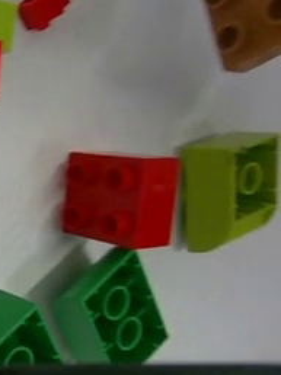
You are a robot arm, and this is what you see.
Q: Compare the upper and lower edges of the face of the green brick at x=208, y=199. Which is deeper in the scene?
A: Lower
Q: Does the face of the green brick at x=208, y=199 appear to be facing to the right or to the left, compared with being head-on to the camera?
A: Left
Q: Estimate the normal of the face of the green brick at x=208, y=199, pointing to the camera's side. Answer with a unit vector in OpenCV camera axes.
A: (-0.61, 0.23, -0.76)
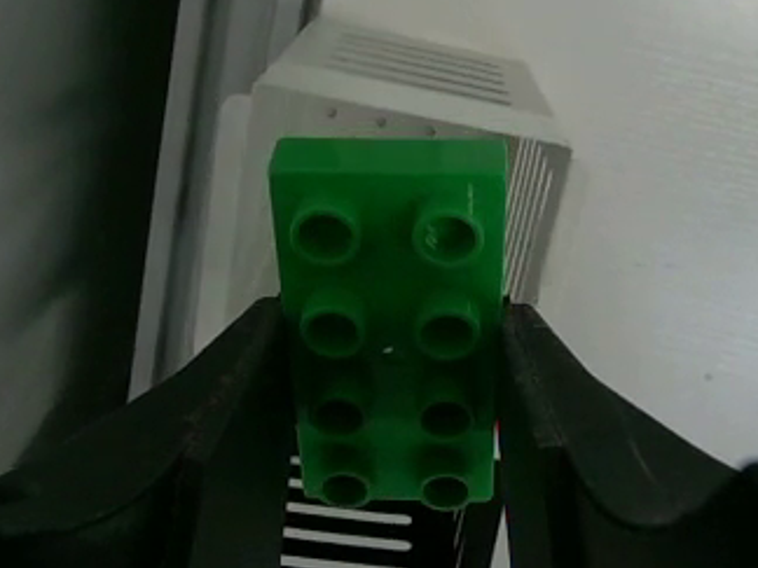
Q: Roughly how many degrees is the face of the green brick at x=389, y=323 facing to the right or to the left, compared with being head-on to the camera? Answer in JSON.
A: {"direction": "left", "degrees": 4}
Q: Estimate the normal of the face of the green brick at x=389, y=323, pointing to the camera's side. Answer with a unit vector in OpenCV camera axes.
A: (-0.07, 0.57, -0.82)
